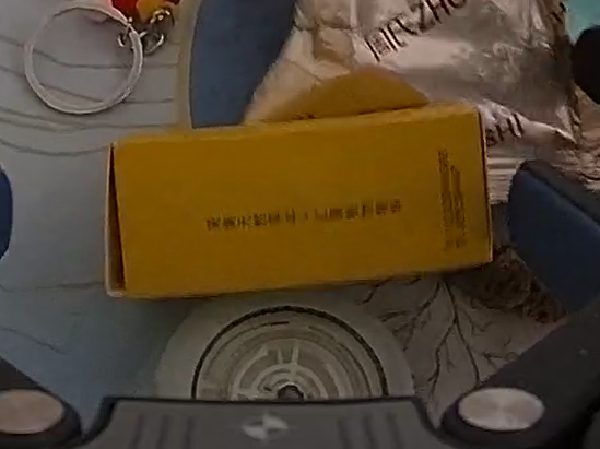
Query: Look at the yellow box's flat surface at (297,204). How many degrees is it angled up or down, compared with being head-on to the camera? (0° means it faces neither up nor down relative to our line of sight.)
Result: 1 degree up
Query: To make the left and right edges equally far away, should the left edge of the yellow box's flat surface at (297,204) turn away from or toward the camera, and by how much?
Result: turn it 4 degrees away from the camera
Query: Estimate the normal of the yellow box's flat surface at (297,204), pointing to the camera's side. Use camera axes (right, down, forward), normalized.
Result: x=0.07, y=0.00, z=-1.00
